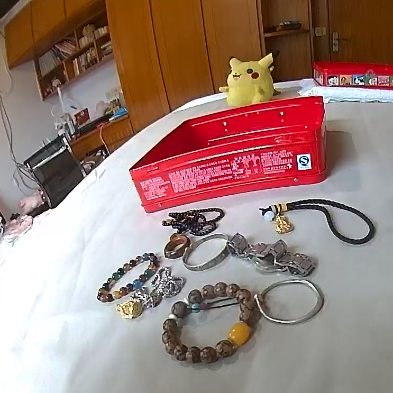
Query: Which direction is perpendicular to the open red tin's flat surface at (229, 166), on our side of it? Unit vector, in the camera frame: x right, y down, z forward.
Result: x=-0.29, y=0.46, z=-0.84
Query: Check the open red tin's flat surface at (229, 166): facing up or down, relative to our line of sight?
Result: down
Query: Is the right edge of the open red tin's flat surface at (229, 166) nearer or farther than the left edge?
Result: nearer
